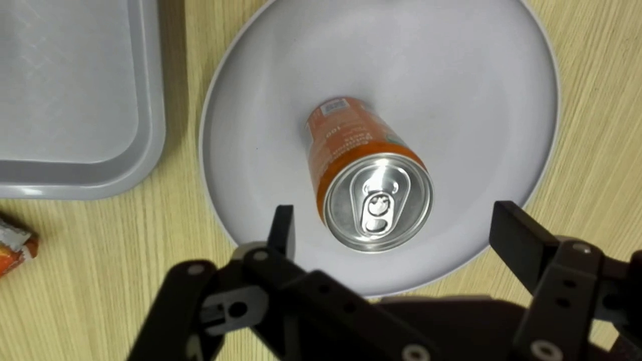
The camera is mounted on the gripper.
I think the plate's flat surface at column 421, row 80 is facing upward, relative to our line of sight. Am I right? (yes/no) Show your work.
Normal (right, down, forward): x=0.14, y=0.45, z=-0.88
Result: No.

